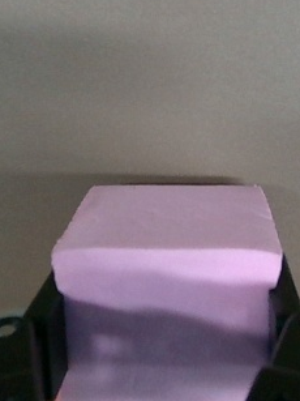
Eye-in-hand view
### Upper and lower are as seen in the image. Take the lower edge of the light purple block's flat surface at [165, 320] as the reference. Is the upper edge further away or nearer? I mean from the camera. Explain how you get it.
Normal (right, down, forward): [-0.05, 0.35, -0.94]
Result: nearer

